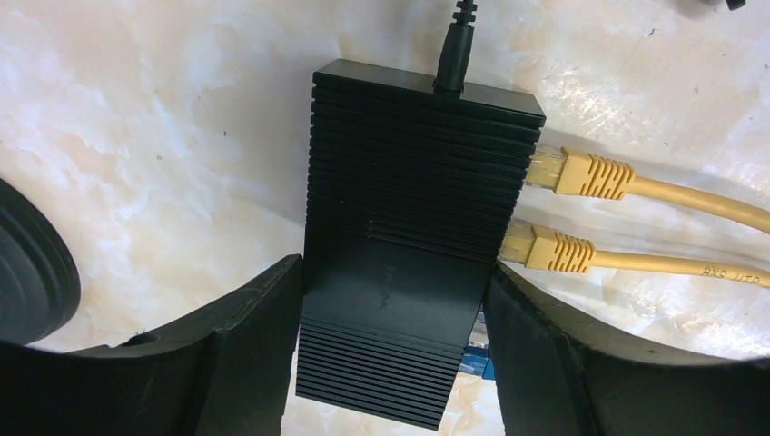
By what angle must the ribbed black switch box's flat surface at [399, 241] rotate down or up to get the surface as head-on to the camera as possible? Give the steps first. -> Normal (right, down, forward): [-0.16, 0.44, -0.88]
Result: Turn it 30° up.
